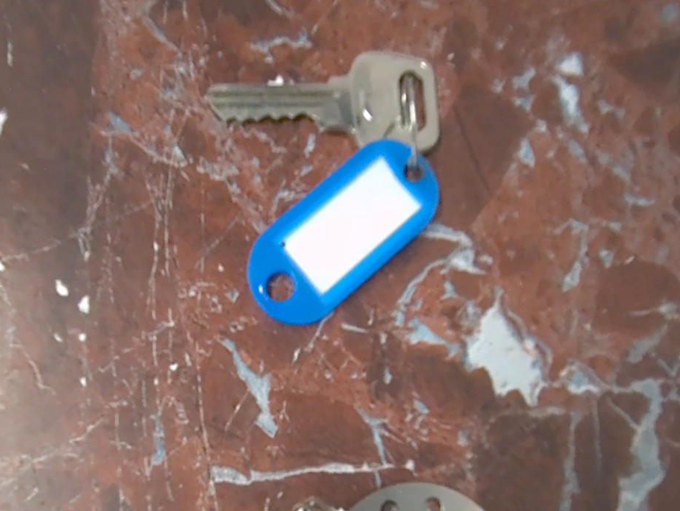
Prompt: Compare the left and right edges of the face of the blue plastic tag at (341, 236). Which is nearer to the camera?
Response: the left edge

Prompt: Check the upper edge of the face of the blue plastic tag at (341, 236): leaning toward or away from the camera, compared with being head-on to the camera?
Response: away

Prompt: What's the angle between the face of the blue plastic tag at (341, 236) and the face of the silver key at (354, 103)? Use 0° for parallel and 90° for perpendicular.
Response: 4°

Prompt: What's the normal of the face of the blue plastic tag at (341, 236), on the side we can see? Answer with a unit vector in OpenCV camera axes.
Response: [0.17, -0.37, -0.91]

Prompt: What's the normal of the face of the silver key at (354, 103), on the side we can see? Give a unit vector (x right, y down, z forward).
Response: [0.16, -0.43, -0.89]

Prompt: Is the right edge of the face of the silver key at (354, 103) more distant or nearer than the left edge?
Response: more distant

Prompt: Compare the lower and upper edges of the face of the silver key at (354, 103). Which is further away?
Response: the upper edge

